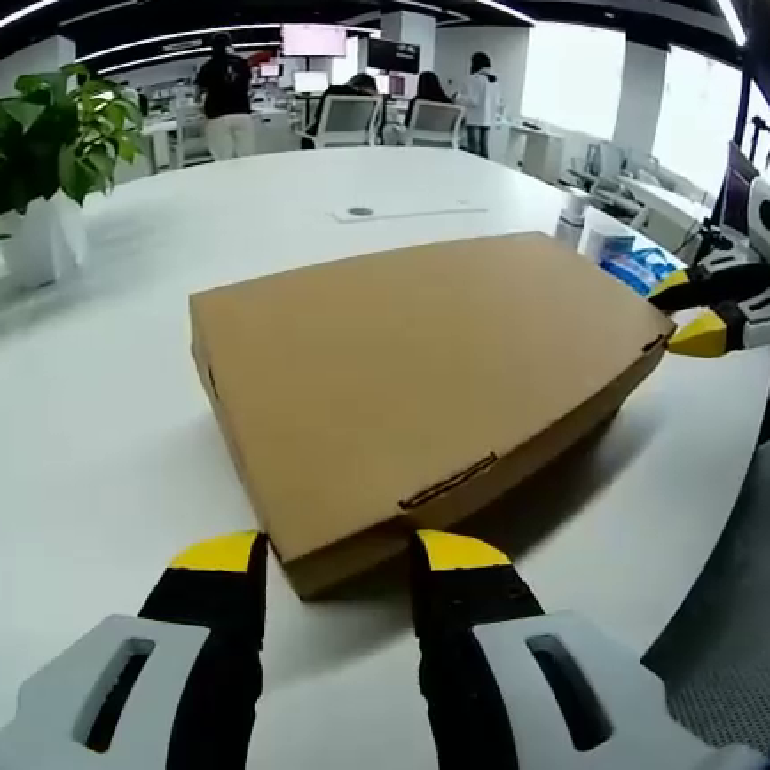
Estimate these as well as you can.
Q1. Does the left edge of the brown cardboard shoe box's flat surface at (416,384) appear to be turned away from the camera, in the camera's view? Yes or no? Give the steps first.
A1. Normal (right, down, forward): (0.10, -0.69, -0.72)
Result: no

